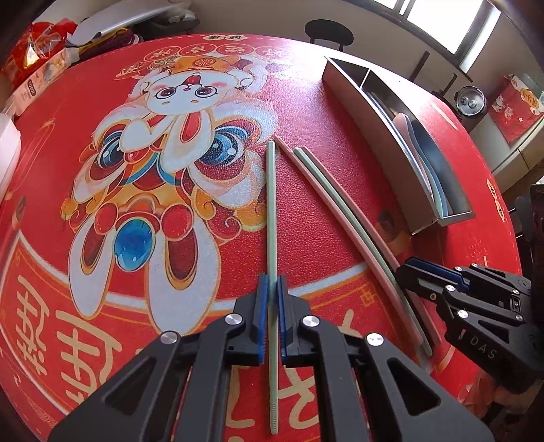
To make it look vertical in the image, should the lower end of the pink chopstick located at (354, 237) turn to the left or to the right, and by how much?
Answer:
Turn it 35° to the left
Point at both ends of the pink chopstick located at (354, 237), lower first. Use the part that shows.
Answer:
(420, 345) and (273, 136)
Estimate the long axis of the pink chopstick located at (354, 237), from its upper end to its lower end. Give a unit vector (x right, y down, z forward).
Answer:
x=0.54, y=0.79, z=-0.29
